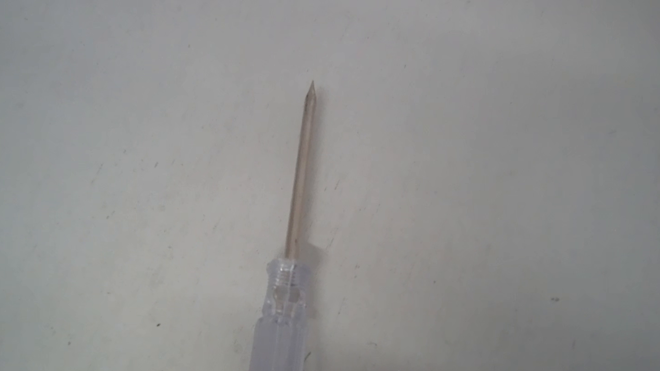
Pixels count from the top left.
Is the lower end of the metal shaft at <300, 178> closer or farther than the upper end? Closer.
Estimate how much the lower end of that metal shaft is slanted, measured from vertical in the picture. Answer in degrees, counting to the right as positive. -7
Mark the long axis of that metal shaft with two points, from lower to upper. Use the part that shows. <290, 259> and <312, 82>
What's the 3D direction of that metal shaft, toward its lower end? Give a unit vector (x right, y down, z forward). x=-0.06, y=0.83, z=-0.55
